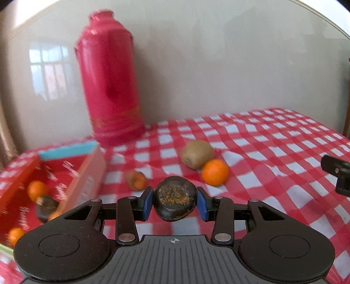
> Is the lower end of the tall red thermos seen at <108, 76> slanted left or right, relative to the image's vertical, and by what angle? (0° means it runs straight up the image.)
Right by 10°.
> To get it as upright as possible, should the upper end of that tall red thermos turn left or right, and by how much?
0°.
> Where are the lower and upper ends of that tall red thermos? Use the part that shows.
<123, 144> and <100, 10>
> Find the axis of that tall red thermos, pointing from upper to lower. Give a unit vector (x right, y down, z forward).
(0.11, 0.89, 0.43)
